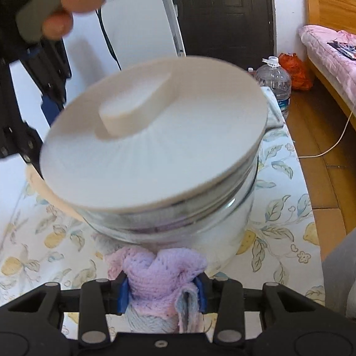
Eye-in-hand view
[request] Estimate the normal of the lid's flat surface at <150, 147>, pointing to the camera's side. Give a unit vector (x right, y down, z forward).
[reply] [-0.21, -0.57, -0.80]
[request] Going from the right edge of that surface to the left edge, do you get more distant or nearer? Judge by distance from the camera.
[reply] More distant.
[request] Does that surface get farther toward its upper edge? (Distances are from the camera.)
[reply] Yes.
